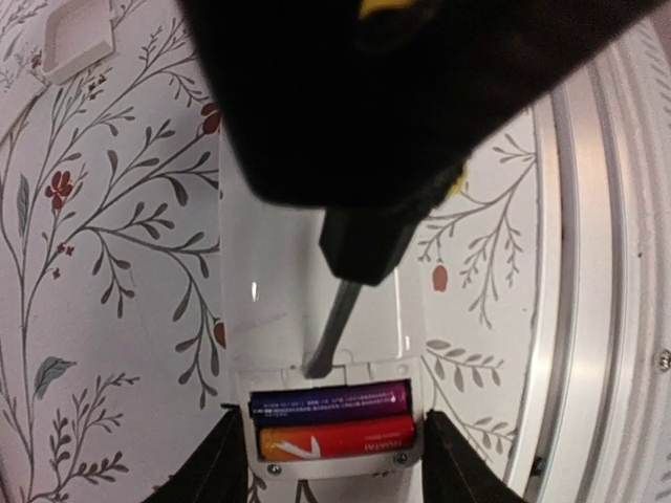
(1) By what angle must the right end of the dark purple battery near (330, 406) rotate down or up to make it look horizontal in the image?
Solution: Turn it 5° down
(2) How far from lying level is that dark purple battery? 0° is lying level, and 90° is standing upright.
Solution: 0°
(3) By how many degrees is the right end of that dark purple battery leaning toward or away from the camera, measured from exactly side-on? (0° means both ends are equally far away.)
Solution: 0°
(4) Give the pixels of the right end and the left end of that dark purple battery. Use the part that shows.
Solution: (409, 396) and (250, 411)
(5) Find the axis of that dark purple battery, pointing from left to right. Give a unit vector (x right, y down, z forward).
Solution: x=0.99, y=-0.09, z=0.06
